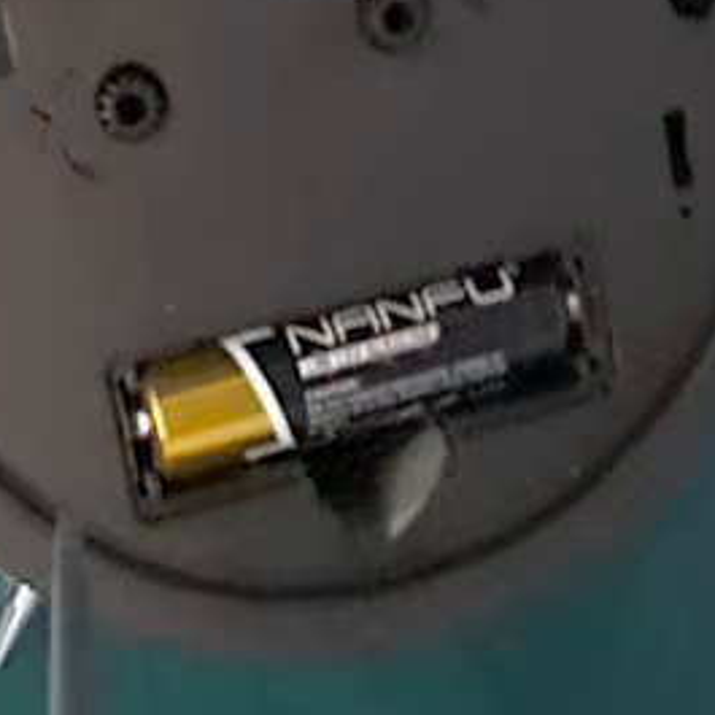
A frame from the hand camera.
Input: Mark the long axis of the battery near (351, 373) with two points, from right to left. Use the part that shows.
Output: (592, 305) and (122, 438)
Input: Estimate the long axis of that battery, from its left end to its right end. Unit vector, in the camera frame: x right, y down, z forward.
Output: [0.92, -0.24, 0.32]
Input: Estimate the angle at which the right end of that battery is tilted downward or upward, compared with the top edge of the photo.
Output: Up by 16 degrees
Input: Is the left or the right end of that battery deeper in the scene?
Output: Right
